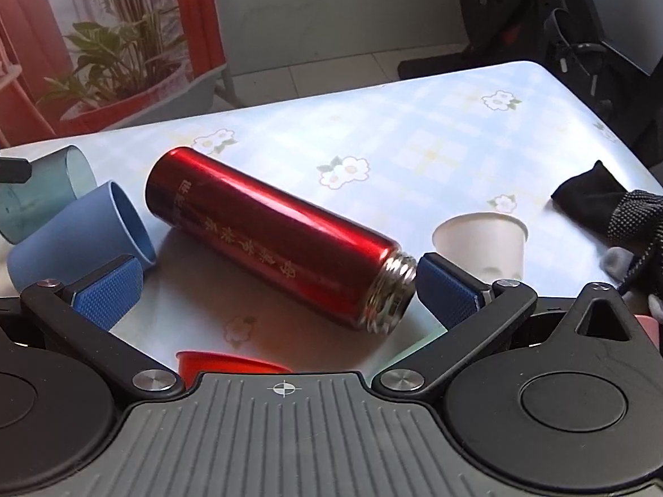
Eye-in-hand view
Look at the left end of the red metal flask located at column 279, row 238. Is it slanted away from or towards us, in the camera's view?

Away from us

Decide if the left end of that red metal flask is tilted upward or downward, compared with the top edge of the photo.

Upward

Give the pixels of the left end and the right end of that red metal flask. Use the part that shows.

column 152, row 168 and column 408, row 303

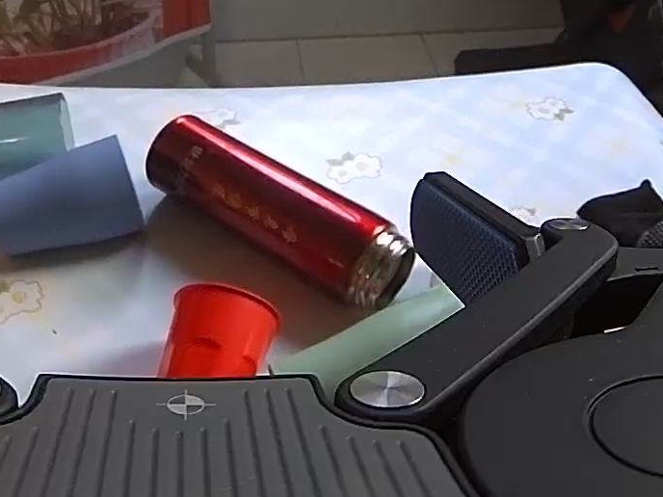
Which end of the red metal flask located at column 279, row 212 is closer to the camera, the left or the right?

The right end

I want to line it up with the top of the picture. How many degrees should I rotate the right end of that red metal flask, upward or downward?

Turn it upward by 31 degrees

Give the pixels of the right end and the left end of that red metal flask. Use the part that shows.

column 403, row 285 and column 155, row 136

